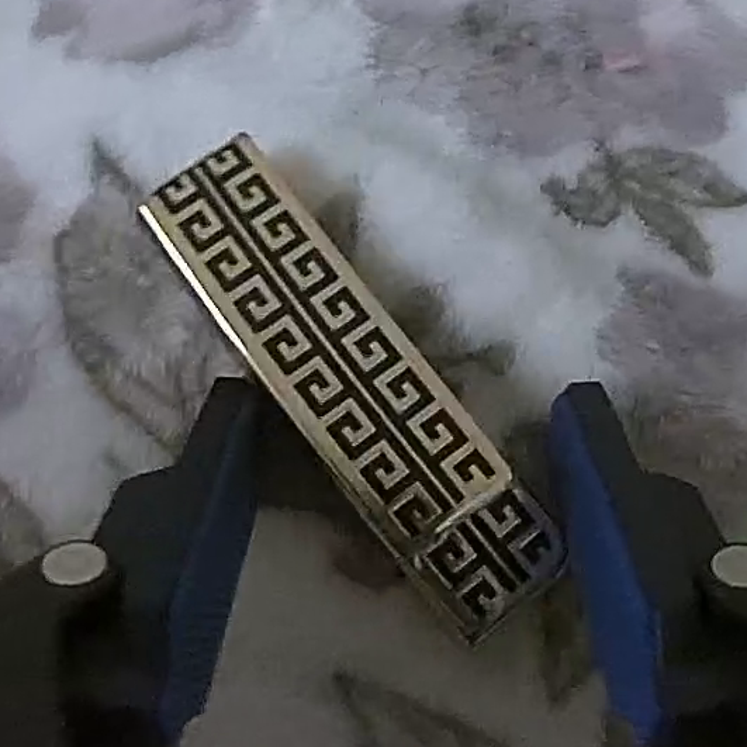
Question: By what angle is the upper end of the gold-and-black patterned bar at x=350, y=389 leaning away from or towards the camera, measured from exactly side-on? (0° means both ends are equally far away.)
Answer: 7° away from the camera

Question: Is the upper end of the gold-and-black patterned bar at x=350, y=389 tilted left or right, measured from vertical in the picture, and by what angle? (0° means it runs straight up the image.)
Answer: 38° left

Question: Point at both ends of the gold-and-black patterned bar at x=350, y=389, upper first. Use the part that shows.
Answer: x=184, y=168 and x=526, y=602

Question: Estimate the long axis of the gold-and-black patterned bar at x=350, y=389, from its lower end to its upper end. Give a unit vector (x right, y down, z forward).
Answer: x=-0.62, y=-0.78, z=0.11

